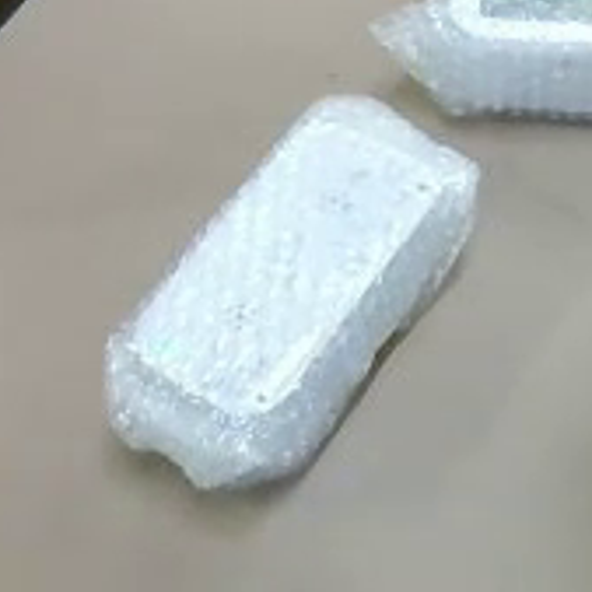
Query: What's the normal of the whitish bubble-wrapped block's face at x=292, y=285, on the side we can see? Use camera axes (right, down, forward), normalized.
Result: x=-0.08, y=-0.52, z=-0.85
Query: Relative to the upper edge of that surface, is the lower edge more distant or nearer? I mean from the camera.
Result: Nearer.
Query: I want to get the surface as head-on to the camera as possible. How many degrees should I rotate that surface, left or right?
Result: Turn it 6° right.
